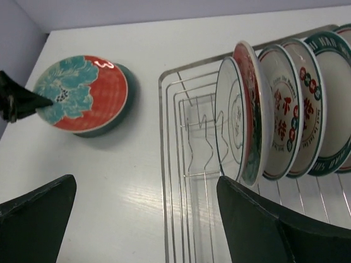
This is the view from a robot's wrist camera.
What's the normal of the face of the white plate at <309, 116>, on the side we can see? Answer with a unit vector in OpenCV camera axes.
x=-1.00, y=0.07, z=-0.01
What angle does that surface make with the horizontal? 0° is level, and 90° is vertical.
74°
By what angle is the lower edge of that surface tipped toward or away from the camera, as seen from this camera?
away by 6°
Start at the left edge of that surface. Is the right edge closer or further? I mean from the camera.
closer
